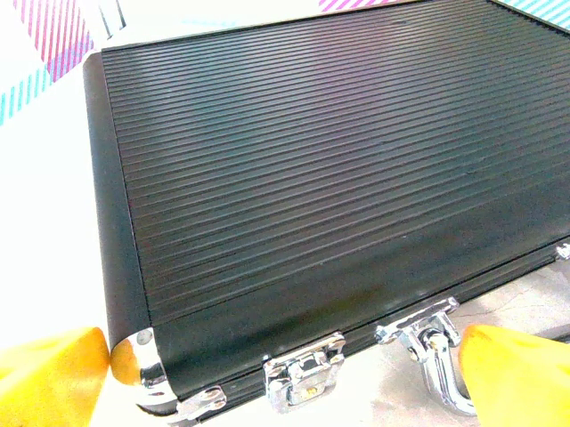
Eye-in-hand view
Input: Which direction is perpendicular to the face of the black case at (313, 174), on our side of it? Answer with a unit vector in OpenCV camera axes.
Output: [0.02, -0.65, -0.76]
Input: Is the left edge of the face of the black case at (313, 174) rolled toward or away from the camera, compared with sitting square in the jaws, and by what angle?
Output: Toward the camera by 1°
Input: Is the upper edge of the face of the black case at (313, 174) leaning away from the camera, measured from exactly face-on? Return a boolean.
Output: True
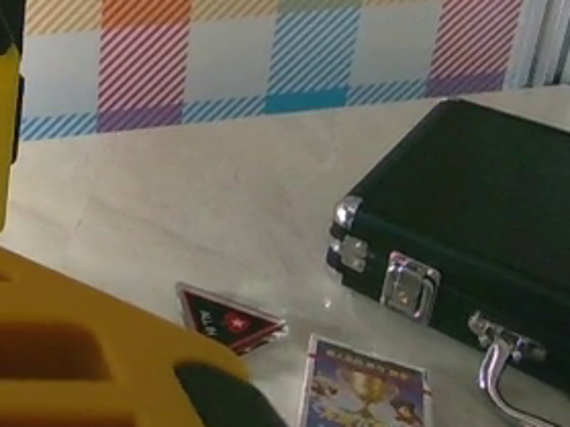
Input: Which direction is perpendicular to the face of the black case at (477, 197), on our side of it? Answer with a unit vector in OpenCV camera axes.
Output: [0.14, -0.81, -0.56]
